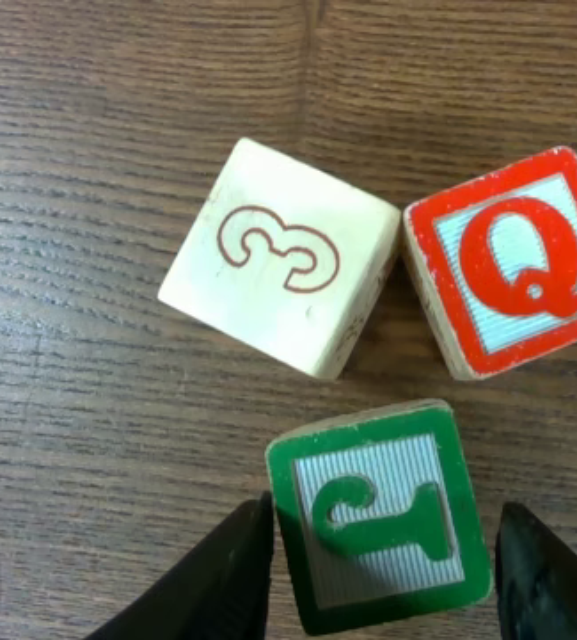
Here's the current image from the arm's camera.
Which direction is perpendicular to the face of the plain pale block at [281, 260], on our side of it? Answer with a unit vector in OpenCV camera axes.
x=-0.18, y=-0.08, z=-0.98
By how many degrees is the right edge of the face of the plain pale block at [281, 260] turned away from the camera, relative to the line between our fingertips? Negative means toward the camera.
-1
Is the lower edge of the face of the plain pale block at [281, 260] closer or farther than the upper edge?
closer
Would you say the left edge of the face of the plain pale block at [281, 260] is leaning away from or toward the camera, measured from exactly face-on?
away from the camera
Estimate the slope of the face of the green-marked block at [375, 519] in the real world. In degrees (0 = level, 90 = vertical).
1 deg
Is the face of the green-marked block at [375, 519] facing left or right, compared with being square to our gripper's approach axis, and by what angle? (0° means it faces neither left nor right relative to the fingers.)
left by 1 deg
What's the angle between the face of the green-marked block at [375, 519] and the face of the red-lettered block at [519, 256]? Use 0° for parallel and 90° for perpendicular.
1 deg
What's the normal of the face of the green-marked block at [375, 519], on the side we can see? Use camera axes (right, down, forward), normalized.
x=-0.18, y=-0.12, z=-0.98
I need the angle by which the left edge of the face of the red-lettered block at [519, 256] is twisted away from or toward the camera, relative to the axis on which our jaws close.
away from the camera by 1 deg
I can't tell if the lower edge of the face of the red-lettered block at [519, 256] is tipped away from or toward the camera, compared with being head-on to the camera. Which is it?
toward the camera
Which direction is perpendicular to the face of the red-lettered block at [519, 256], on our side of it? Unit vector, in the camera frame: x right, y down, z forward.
x=-0.18, y=-0.10, z=-0.98
